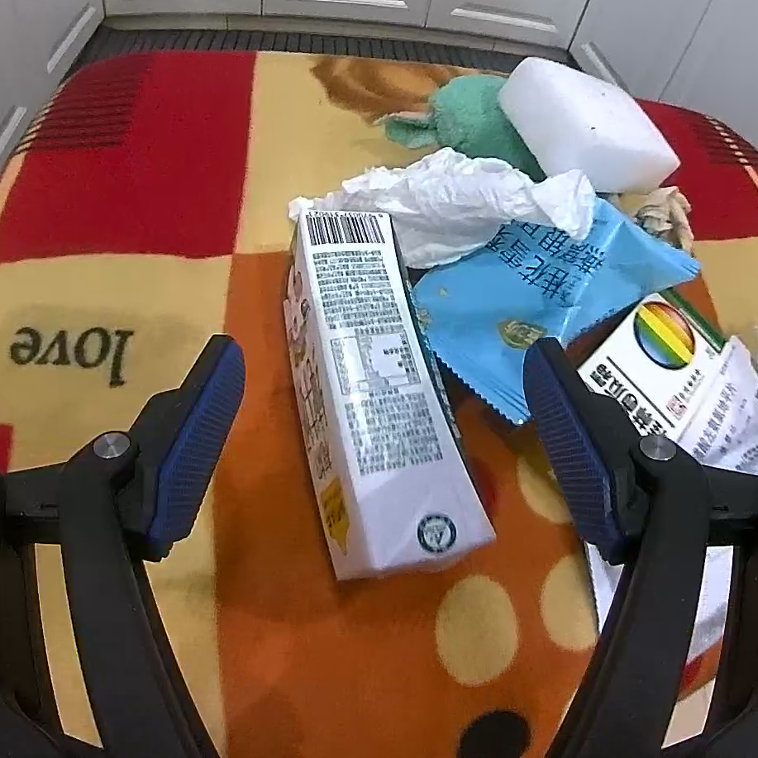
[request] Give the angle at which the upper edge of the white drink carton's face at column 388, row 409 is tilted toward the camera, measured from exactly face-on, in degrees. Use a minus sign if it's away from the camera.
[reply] -21
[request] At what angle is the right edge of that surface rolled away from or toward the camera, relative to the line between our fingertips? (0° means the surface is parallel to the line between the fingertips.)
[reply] 10 deg away
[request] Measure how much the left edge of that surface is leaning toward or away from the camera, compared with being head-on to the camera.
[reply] 13 deg toward
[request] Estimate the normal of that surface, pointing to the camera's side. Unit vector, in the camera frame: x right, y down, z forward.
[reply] (0.19, -0.40, -0.89)
